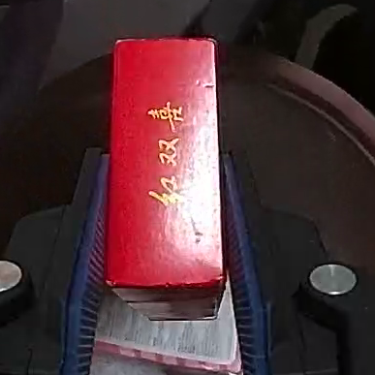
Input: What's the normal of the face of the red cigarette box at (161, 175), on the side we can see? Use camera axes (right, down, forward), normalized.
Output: x=0.05, y=-0.15, z=-0.99
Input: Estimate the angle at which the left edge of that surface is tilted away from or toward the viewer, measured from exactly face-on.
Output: toward by 1°
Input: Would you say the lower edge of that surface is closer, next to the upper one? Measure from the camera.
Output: yes
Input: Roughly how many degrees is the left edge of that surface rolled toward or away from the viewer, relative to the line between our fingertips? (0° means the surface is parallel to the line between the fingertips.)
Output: 0°
